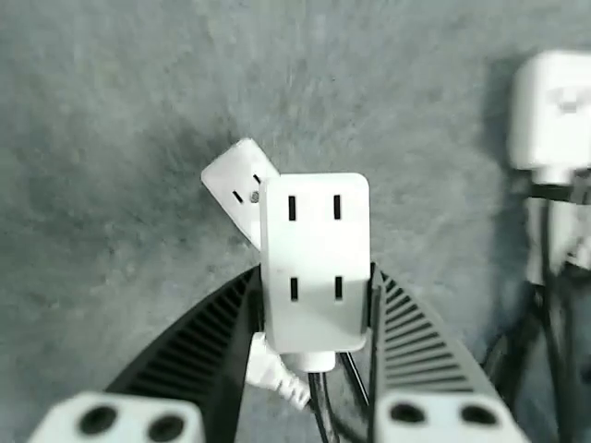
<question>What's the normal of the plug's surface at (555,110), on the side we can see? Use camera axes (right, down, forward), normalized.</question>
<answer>x=-0.06, y=0.14, z=-0.99</answer>
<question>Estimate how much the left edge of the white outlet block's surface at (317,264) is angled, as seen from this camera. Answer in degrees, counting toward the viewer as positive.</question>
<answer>4</answer>
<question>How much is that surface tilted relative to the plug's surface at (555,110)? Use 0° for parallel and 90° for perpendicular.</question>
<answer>5 deg.</answer>
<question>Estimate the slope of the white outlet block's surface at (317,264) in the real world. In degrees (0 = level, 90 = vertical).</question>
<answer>10 deg.</answer>
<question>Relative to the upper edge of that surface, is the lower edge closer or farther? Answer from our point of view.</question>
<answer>Farther.</answer>
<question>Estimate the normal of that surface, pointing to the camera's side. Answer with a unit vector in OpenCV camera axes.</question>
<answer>x=0.01, y=0.19, z=-0.98</answer>
